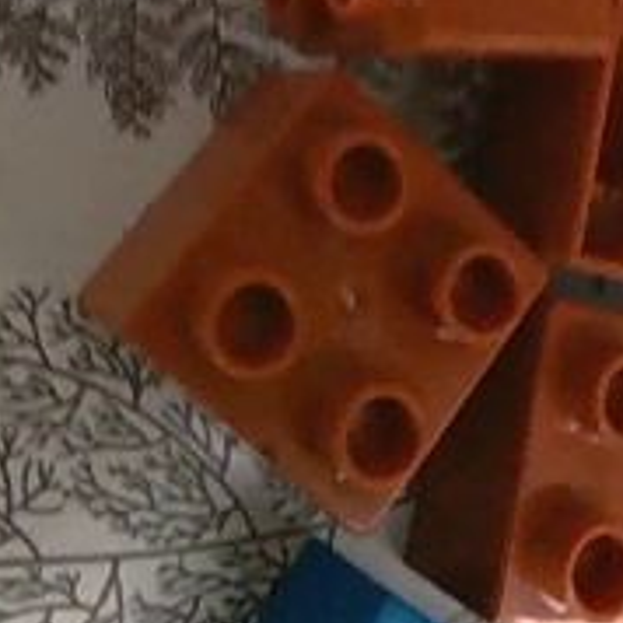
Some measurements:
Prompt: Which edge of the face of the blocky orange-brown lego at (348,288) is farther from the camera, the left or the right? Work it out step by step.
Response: Normal (right, down, forward): [0.34, 0.15, -0.93]
Result: The right edge

